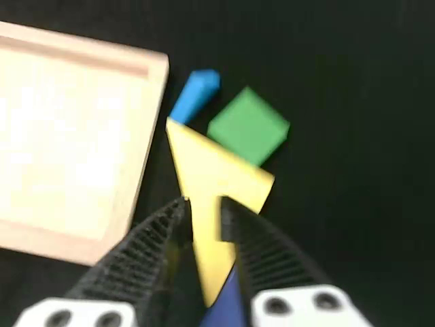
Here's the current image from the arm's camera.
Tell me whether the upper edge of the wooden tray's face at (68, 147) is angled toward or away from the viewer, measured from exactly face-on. Away from the viewer
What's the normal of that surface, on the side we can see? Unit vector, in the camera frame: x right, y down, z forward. [0.15, -0.35, -0.92]
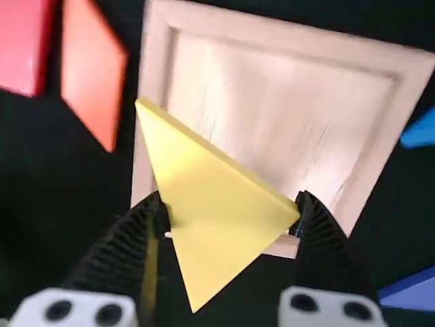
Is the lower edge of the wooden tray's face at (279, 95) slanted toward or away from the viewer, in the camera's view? Away from the viewer
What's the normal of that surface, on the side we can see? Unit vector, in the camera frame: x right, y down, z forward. [-0.06, 0.47, -0.88]
